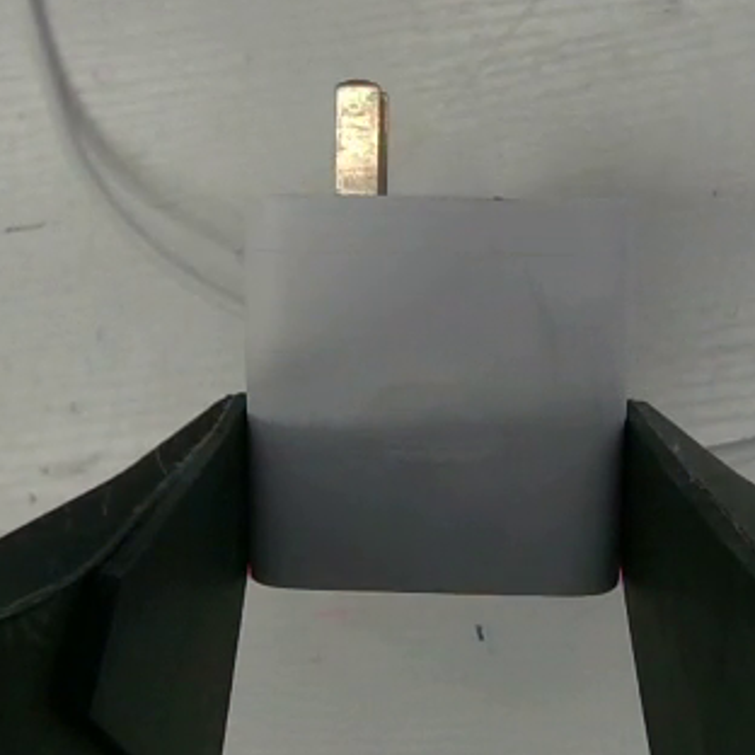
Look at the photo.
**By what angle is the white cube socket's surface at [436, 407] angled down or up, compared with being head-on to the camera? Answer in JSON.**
{"direction": "down", "degrees": 12}

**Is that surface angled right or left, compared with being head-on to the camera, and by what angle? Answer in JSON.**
{"direction": "left", "degrees": 1}

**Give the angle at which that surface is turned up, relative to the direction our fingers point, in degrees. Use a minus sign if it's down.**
44

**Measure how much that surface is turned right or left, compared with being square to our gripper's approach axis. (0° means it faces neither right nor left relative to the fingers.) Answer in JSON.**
{"direction": "none", "degrees": 0}

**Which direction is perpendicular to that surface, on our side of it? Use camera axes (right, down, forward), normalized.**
(-0.07, 0.18, -0.98)

